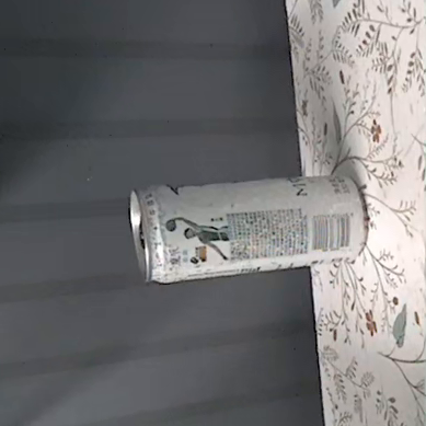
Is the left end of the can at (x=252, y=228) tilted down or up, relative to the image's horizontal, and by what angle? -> 5 degrees down
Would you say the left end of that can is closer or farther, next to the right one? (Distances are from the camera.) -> closer
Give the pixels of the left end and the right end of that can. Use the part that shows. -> (x=132, y=237) and (x=365, y=219)
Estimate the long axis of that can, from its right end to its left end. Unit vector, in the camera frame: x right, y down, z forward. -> [-0.97, 0.09, -0.22]
